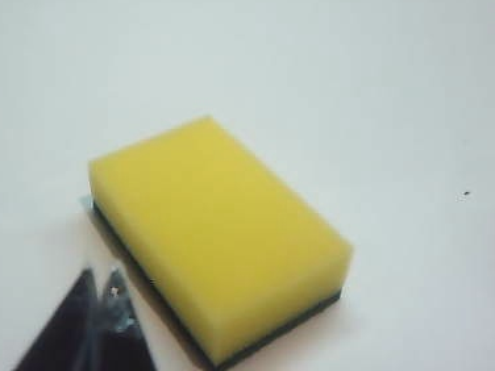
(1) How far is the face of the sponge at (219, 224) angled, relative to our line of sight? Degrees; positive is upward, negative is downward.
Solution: 42
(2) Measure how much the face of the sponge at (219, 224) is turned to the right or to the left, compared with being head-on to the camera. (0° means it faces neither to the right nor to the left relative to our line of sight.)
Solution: Right by 5°.
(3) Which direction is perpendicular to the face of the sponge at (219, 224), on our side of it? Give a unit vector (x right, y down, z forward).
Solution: [0.09, -0.72, -0.69]
